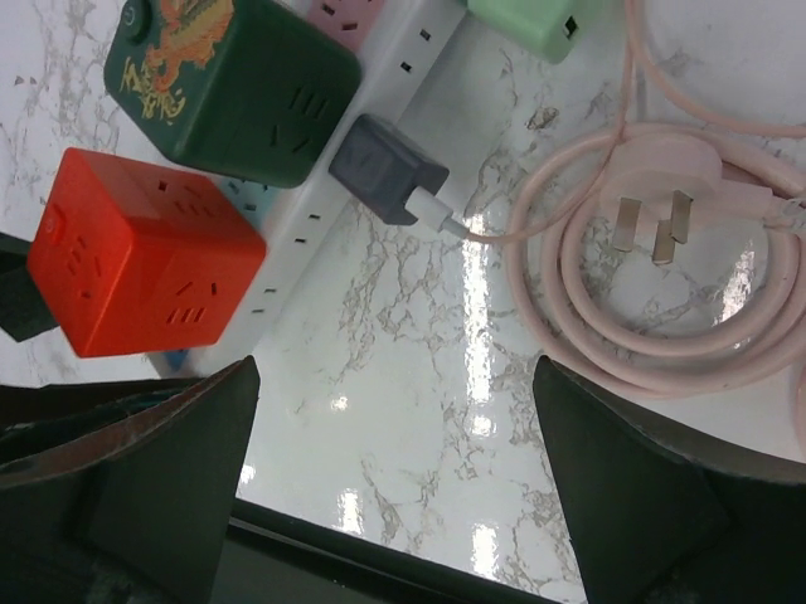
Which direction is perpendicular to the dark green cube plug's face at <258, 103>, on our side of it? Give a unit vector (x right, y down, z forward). [0.66, 0.64, -0.39]
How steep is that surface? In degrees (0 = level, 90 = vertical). 82 deg
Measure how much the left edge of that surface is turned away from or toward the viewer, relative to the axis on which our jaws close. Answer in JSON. {"direction": "toward", "degrees": 41}
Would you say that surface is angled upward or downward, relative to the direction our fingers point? down
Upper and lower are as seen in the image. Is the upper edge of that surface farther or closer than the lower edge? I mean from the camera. closer
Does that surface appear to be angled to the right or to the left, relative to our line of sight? right
